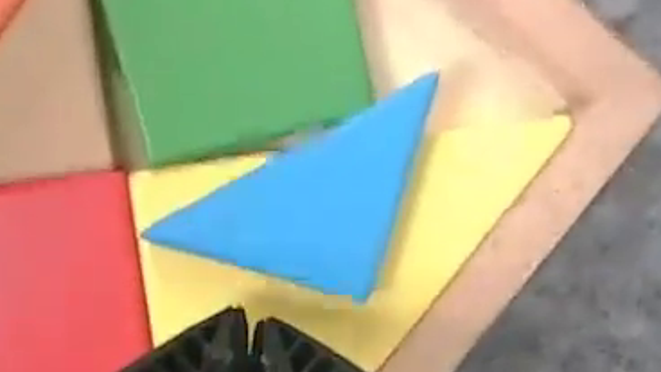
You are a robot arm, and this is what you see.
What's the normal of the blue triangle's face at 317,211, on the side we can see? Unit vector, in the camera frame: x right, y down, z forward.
x=0.06, y=0.03, z=-1.00
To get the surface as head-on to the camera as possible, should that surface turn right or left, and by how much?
Turn it left by 2°.
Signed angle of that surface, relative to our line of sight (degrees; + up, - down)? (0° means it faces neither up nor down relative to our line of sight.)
-4
